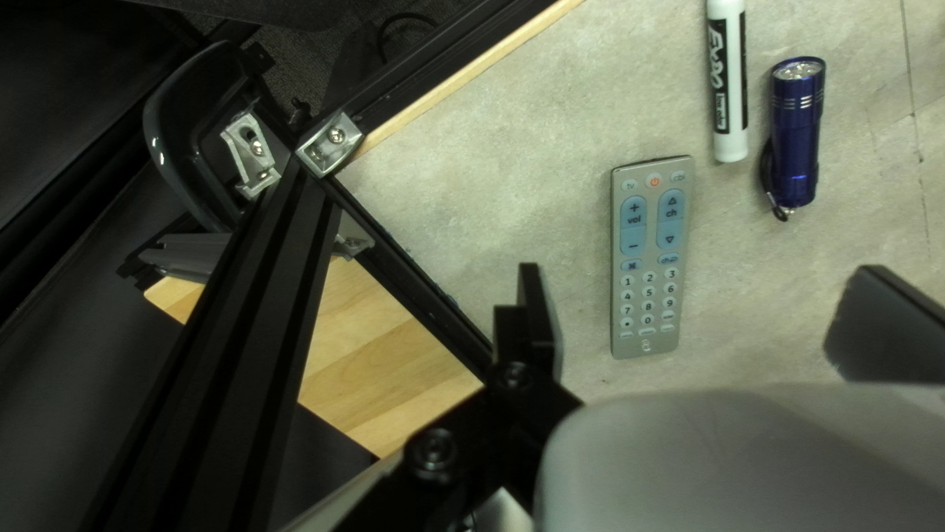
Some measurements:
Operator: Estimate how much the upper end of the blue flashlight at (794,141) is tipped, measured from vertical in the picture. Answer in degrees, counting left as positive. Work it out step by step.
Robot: Ends: upper (802,56); lower (786,220)
Result: -6
